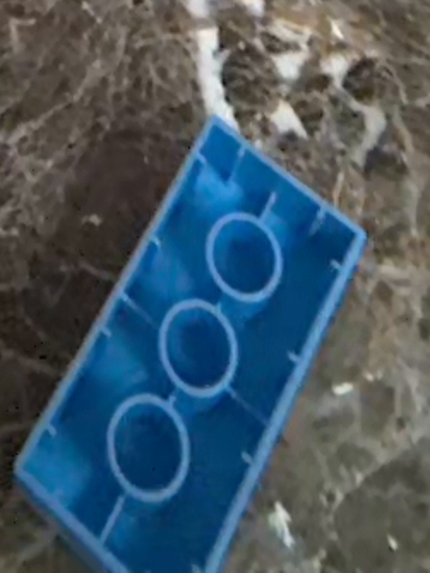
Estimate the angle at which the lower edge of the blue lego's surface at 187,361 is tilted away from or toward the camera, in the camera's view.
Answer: Toward by 14°
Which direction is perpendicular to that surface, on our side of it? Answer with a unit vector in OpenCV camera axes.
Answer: [0.12, -0.29, -0.95]
